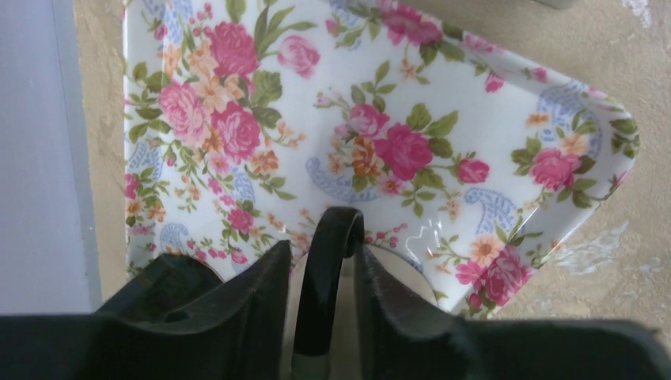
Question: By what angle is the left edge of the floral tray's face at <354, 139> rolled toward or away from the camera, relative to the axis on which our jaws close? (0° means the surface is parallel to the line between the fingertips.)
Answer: away from the camera by 19 deg

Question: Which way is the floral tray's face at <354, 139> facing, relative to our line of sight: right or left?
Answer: left

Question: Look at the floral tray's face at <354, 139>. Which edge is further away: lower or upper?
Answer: the lower edge

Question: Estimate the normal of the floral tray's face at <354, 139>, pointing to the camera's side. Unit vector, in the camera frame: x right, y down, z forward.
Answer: [-0.33, 0.44, -0.84]

